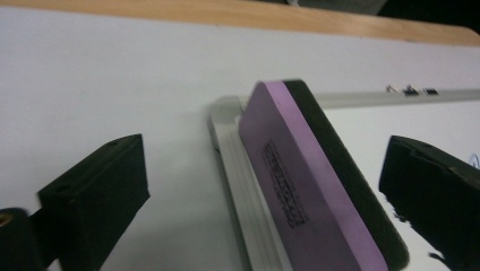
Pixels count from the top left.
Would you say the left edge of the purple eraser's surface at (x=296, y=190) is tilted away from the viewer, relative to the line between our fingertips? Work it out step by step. Normal (right, down, forward): (-0.89, 0.11, -0.44)
Line between the fingertips: (1.00, 0.00, 0.00)
Result: Yes
